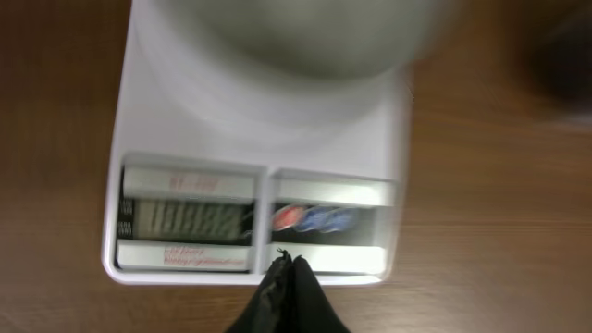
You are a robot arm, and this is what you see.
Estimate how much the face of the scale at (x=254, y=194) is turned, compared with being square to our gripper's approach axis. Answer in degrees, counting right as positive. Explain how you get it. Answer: Normal (right, down, forward): (0.23, 0.00, -0.97)
Fingers: (0.00, -0.44, 0.90)
Result: 15
